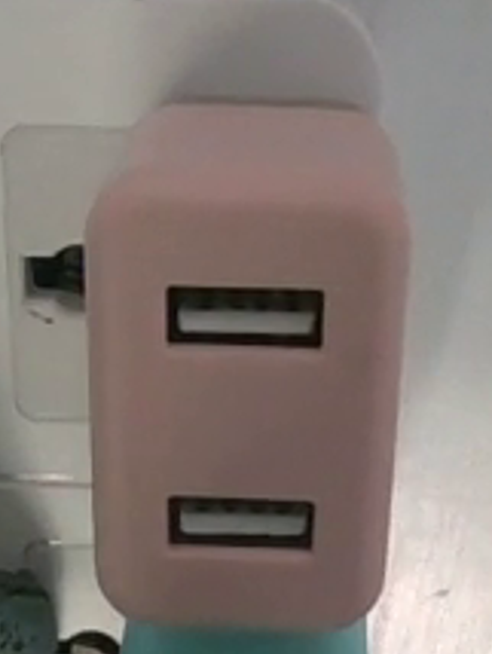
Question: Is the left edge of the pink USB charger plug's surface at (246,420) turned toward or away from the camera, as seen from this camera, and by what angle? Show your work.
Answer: Normal (right, down, forward): (-0.05, 0.25, -0.97)
Result: 3 degrees away from the camera

